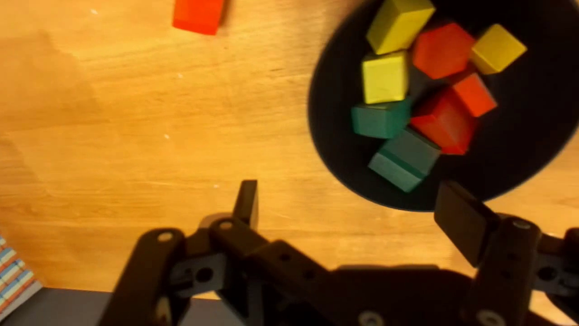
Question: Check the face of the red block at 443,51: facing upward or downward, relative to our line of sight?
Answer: downward

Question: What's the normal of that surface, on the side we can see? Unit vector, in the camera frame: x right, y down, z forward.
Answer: (-0.17, 0.58, -0.79)

